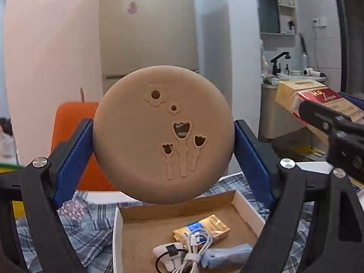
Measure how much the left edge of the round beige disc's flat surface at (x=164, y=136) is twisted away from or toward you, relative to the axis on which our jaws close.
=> 1 degree away from me
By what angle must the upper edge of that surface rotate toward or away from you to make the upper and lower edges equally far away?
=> Turn it 9 degrees toward me
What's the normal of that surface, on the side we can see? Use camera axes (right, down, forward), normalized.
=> [0.10, -0.16, -0.98]
